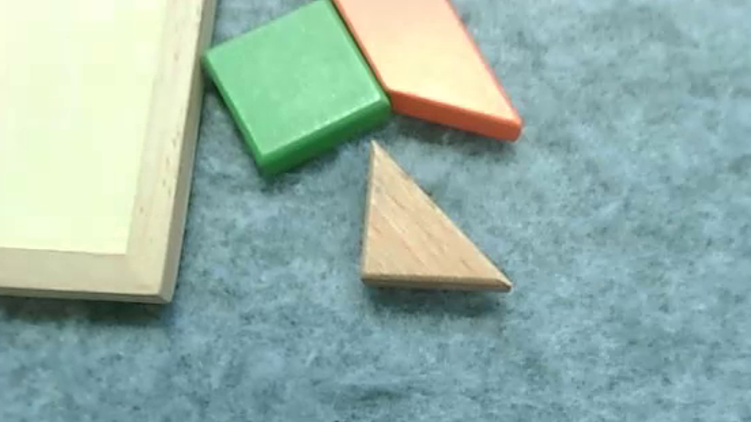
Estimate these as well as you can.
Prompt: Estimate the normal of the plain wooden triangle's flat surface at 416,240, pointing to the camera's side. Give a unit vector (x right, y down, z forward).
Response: [-0.05, -0.40, -0.91]

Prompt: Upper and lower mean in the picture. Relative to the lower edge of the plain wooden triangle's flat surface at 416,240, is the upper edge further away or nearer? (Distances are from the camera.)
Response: further away

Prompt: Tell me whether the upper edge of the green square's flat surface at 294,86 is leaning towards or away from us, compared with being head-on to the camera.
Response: away

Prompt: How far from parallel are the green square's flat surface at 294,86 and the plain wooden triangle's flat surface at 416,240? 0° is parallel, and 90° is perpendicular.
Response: 1 degree

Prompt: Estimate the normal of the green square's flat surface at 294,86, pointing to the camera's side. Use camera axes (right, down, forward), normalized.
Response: [-0.04, -0.38, -0.92]

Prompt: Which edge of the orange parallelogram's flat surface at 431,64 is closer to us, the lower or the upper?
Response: lower

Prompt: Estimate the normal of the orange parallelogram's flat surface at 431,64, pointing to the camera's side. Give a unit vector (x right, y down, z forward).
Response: [-0.03, -0.41, -0.91]

